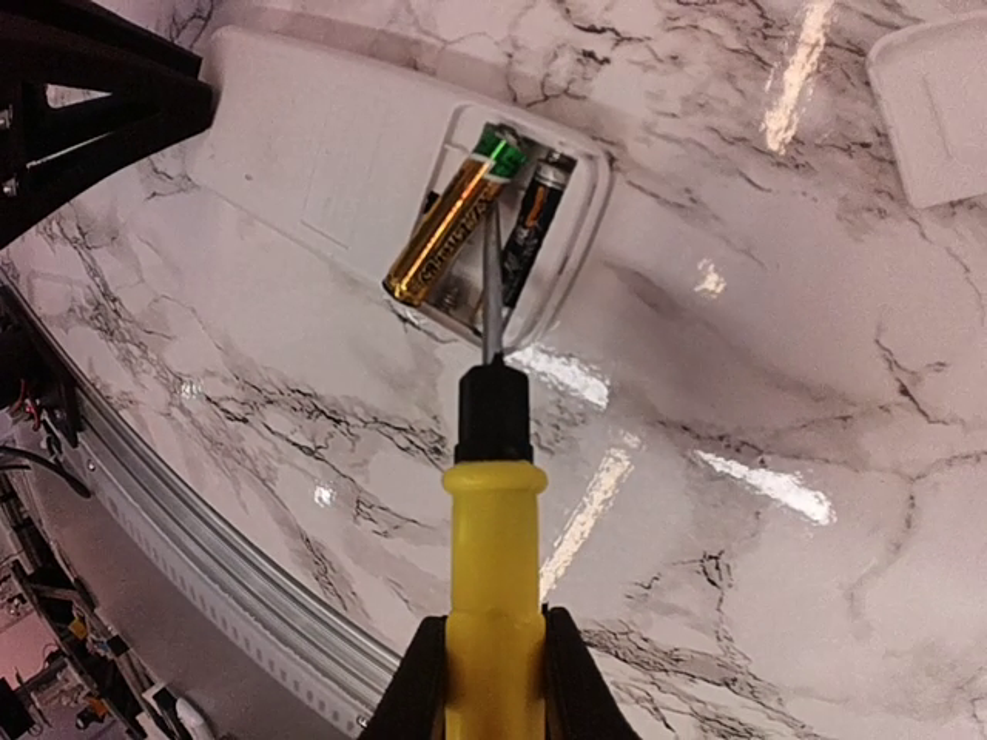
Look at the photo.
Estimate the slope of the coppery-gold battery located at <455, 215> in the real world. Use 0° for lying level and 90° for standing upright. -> 13 deg
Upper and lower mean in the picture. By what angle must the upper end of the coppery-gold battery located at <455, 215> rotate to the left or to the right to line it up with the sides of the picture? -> turn it 34 deg left
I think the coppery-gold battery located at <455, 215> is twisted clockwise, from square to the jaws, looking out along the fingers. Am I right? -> yep
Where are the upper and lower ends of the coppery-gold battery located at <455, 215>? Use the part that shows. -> <514, 131> and <398, 301>
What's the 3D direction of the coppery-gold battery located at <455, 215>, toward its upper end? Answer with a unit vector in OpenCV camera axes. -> [0.57, -0.76, -0.31]
